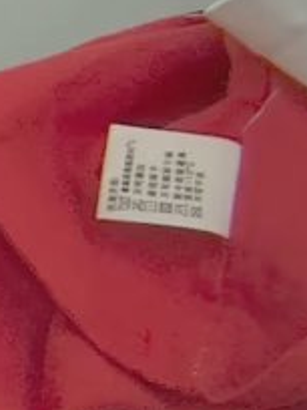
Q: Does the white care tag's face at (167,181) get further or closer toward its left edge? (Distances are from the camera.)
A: Closer
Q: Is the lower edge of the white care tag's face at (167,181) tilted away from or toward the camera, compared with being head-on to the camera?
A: Toward
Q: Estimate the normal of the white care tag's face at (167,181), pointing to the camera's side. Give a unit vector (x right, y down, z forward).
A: (0.41, -0.27, -0.87)
